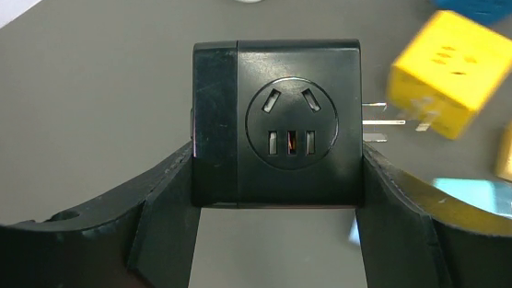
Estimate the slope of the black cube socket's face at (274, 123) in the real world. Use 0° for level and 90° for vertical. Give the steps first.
Normal (right, down, forward): (-0.10, 0.06, -0.99)
Up: (-0.24, -0.32, -0.91)
Result: 24 deg
